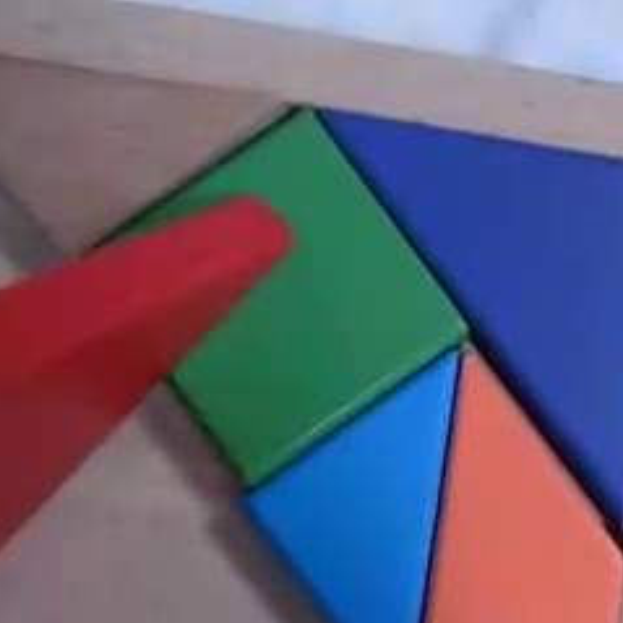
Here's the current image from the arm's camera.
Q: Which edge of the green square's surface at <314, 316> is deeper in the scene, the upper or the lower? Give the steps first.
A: Normal (right, down, forward): [-0.11, -0.29, -0.95]
Result: upper
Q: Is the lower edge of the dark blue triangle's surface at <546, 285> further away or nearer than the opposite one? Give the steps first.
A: Normal (right, down, forward): [-0.07, -0.29, -0.96]
Result: nearer
